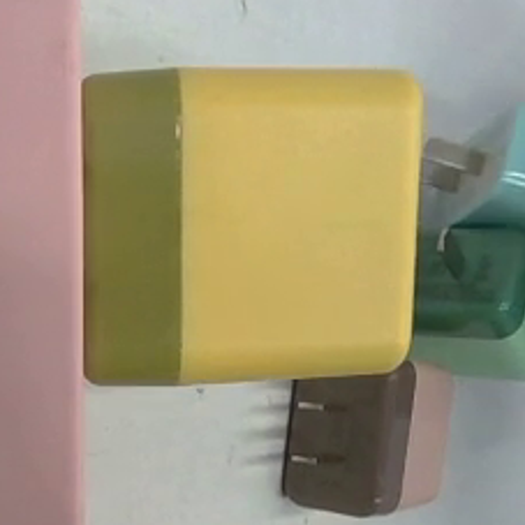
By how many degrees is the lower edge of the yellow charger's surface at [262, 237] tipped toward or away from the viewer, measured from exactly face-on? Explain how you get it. Normal (right, down, forward): (0.38, -0.04, -0.92)
Result: toward by 4 degrees
